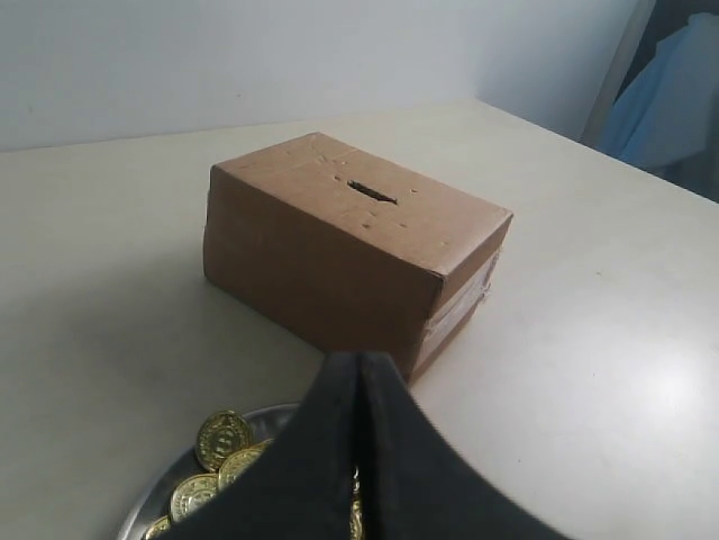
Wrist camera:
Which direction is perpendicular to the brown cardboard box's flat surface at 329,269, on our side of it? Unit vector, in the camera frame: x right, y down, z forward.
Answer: [-0.54, 0.38, -0.75]
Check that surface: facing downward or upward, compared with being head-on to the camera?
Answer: downward
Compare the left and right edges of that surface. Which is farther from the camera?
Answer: the left edge
